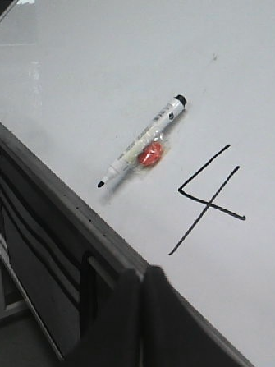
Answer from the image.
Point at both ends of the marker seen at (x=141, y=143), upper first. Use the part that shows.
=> (x=184, y=97) and (x=99, y=187)
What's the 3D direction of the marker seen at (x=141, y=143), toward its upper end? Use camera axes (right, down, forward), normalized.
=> (0.68, -0.73, 0.01)
